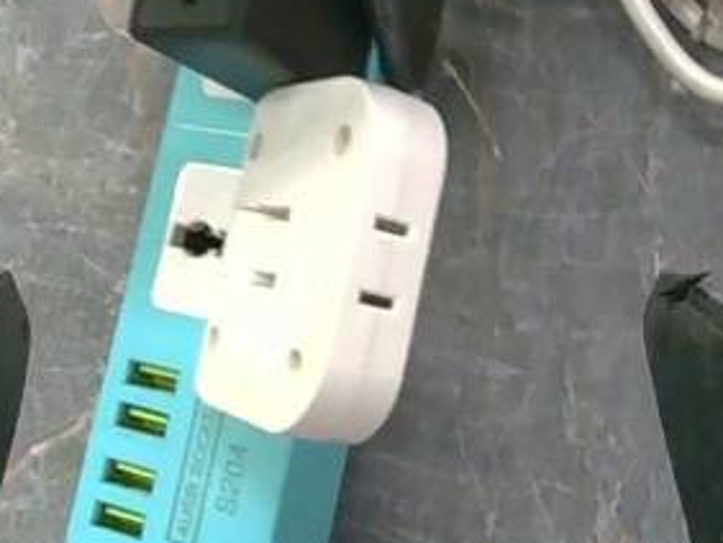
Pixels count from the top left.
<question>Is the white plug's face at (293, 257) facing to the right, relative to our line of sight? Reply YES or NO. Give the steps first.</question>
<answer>Normal (right, down, forward): x=-0.78, y=-0.20, z=-0.60
Result: NO</answer>
